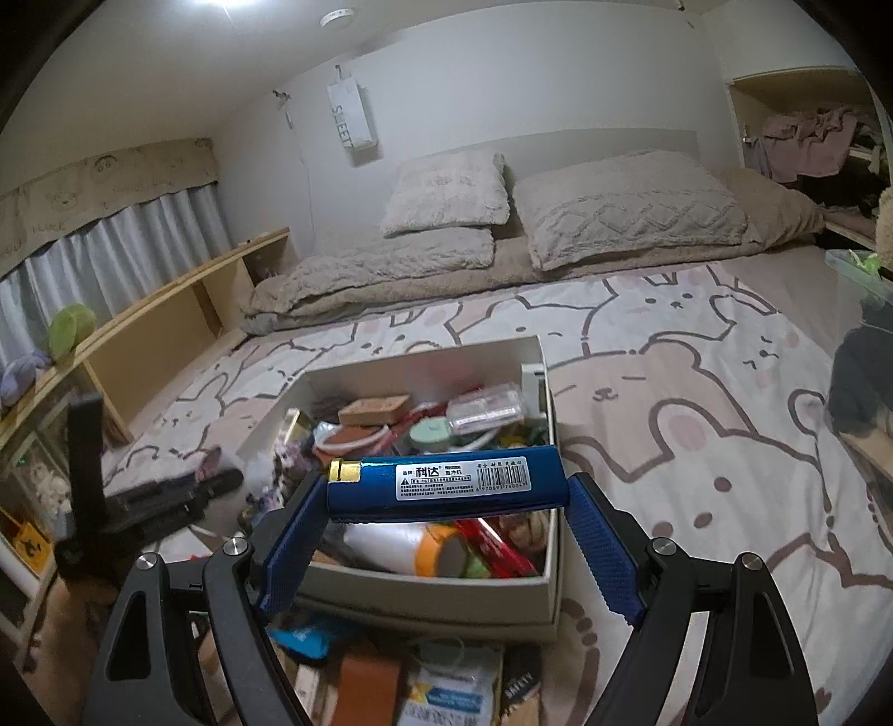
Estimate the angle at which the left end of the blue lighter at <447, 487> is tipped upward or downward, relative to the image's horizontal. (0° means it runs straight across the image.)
Downward by 5 deg
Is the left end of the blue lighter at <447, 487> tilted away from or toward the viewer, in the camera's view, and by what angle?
Toward the viewer by 1 deg
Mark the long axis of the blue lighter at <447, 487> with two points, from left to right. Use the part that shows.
<327, 493> and <566, 472>
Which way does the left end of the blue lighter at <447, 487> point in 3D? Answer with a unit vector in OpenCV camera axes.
[-1.00, 0.08, -0.04]
